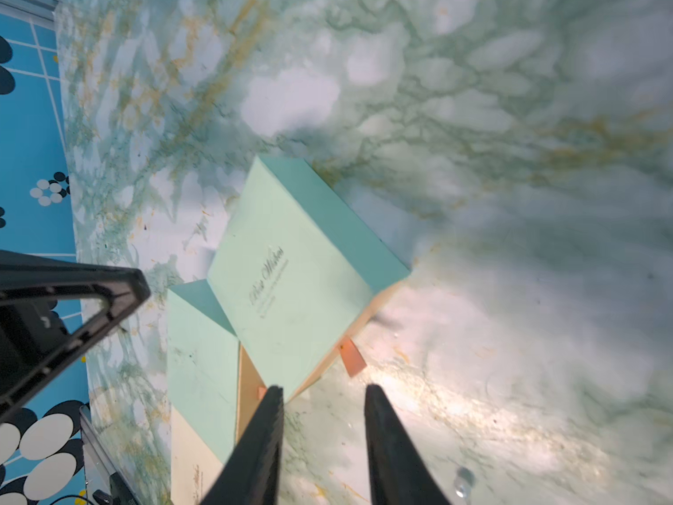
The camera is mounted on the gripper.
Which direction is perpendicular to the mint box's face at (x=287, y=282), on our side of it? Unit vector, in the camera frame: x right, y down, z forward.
x=-0.57, y=0.12, z=-0.81
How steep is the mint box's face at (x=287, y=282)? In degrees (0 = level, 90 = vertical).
1 degree.
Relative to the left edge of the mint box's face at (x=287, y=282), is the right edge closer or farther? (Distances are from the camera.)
Closer.
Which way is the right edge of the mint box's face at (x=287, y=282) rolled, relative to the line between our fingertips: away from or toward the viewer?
Toward.
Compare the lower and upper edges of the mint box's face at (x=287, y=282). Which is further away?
Lower.
